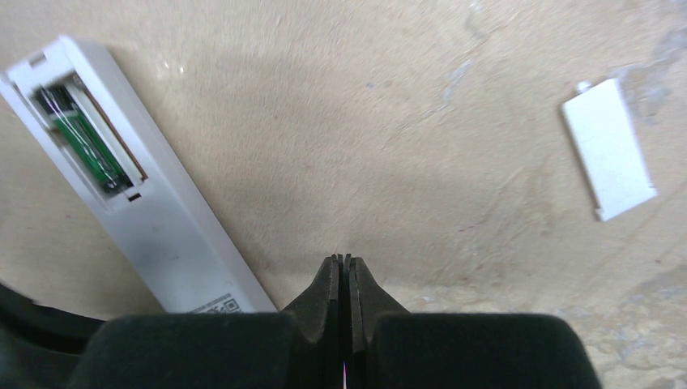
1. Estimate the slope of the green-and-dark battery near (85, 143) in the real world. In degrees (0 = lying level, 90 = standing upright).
0 deg.
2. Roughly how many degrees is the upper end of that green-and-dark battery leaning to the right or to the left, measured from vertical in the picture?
Left by 36 deg.
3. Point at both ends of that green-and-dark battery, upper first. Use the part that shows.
(45, 87) and (121, 191)
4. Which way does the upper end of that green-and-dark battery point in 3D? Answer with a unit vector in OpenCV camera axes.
(-0.48, -0.85, -0.22)
